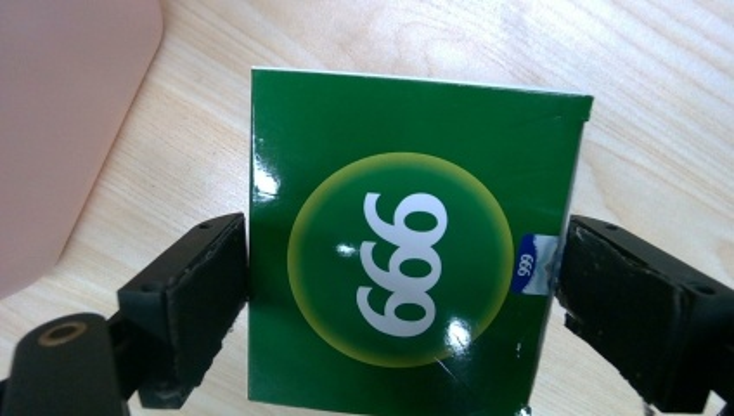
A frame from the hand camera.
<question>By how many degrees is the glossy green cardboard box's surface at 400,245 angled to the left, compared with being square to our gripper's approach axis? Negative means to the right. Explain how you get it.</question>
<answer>Normal (right, down, forward): x=-0.08, y=0.20, z=-0.98
Fingers: x=-0.01, y=-0.31, z=0.95
Result: 5</answer>
